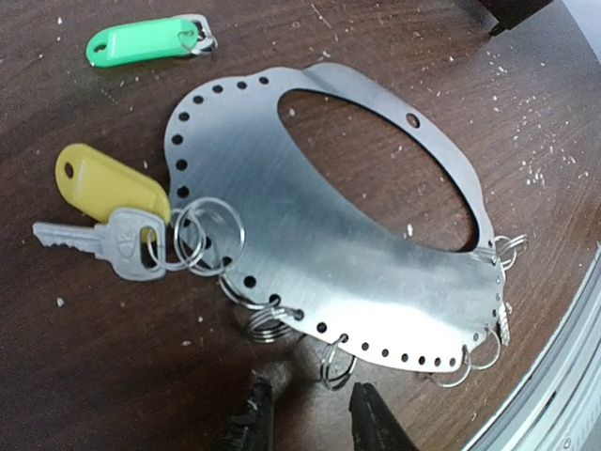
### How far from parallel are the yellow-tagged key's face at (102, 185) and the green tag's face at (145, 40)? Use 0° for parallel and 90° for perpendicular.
29°

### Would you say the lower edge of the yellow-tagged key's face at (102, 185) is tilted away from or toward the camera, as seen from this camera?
away

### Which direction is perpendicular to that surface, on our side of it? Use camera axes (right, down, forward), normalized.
[0.00, 0.25, -0.97]

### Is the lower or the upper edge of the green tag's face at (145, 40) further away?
upper

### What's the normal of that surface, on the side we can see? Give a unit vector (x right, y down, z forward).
[0.30, -0.14, -0.94]

